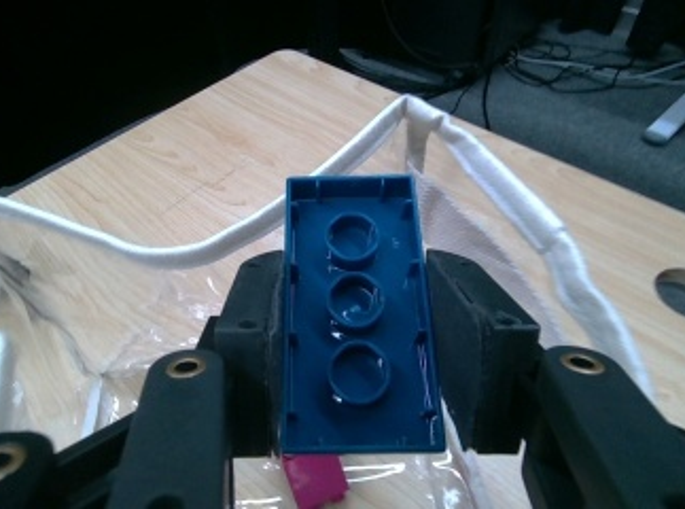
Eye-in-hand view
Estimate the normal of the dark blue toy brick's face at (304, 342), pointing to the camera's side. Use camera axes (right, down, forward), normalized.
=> [0.00, -0.47, -0.88]
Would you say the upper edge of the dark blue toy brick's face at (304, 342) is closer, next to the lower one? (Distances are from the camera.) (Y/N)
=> N
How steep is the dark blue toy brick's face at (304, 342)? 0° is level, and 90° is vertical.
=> 12°
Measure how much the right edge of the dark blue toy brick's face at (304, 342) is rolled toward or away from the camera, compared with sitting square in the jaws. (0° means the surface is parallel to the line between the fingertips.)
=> 3° toward
